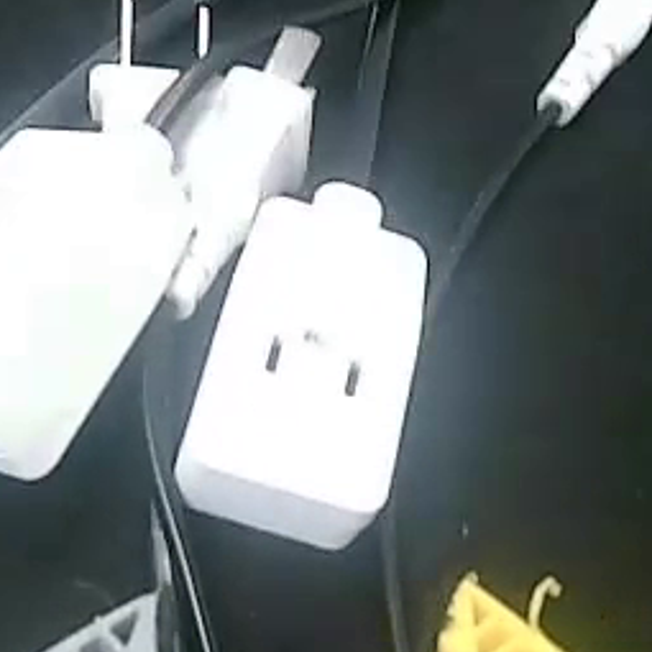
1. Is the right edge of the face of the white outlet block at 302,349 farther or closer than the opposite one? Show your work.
Normal (right, down, forward): (0.22, -0.47, -0.85)
Result: Farther.
